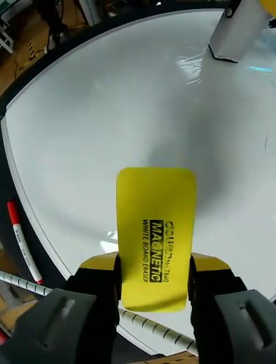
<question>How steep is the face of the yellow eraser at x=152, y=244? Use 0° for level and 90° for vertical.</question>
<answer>1°</answer>
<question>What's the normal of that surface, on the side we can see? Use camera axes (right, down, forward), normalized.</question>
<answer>[-0.11, -0.04, -0.99]</answer>
